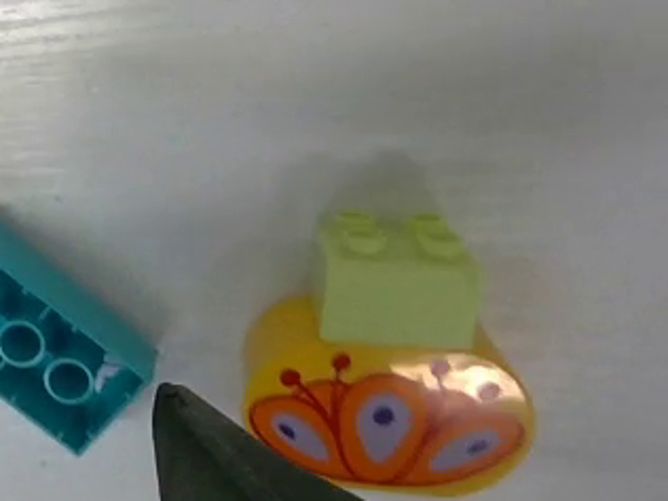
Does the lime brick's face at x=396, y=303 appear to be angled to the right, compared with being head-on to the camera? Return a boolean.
true
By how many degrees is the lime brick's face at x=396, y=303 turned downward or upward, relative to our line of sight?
downward by 17°
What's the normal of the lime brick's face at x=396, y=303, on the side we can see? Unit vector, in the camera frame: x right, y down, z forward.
x=0.10, y=0.22, z=-0.97
